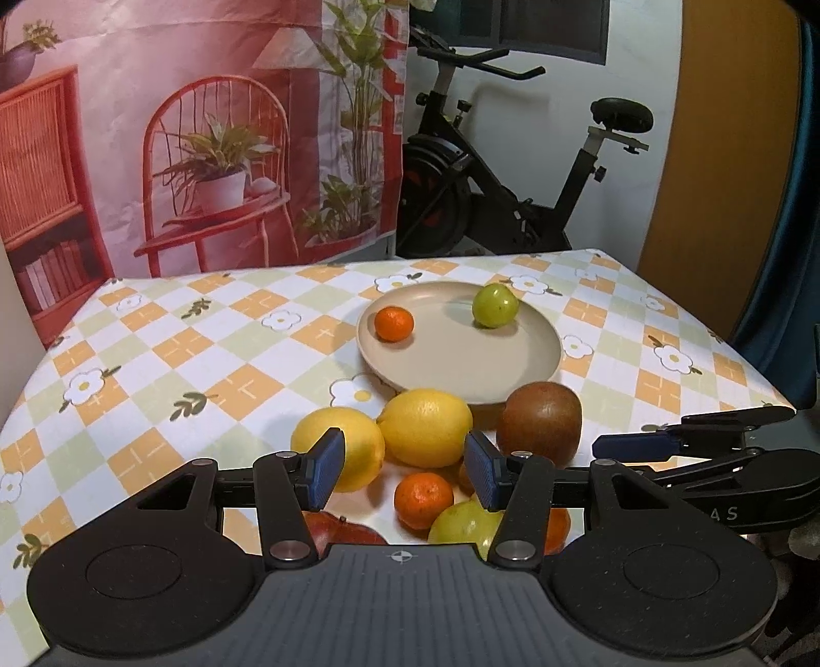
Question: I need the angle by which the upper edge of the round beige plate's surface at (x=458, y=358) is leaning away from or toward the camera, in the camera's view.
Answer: 50° away

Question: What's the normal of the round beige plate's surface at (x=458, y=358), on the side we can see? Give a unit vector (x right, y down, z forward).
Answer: x=0.06, y=-0.80, z=-0.60

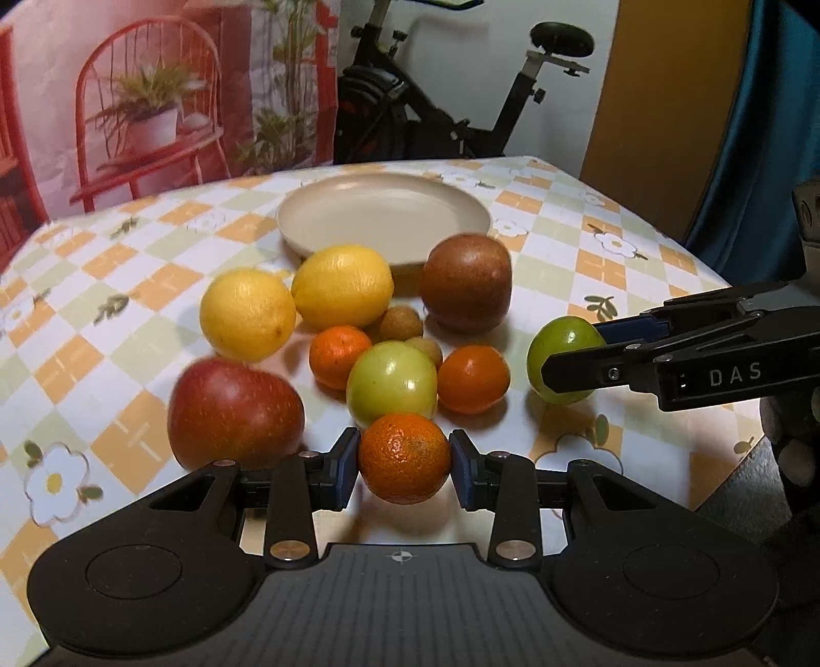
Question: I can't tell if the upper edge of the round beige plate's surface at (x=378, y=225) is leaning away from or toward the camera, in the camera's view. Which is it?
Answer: away

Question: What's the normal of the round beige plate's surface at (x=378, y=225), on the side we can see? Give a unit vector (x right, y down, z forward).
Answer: x=0.11, y=-0.70, z=-0.71

